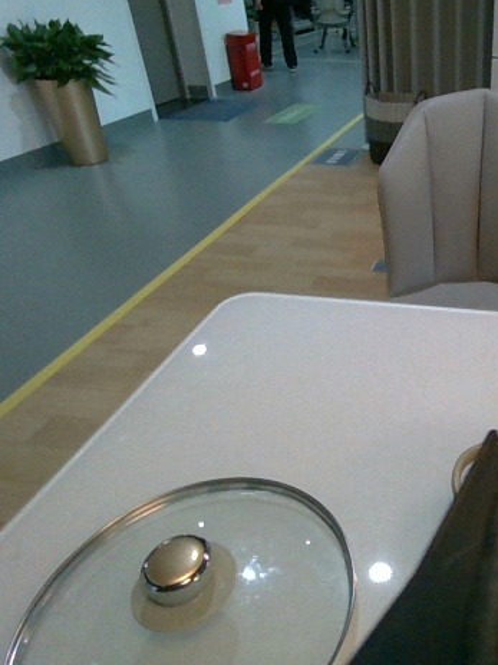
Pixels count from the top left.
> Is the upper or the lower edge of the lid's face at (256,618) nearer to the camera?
The lower edge.
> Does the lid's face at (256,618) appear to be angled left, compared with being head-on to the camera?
Yes.
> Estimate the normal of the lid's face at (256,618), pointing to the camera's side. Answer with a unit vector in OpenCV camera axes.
x=-0.17, y=-0.85, z=-0.49
